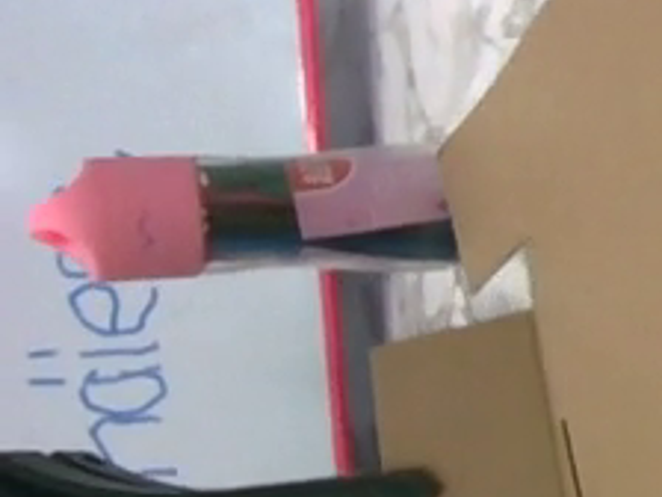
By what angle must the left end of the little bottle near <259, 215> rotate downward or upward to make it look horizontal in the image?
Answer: turn it up by 3°
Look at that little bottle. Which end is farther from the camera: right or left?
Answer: right
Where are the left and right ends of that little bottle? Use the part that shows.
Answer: <29, 225> and <452, 205>
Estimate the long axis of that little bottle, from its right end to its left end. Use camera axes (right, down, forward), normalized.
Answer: [-0.98, 0.07, -0.19]
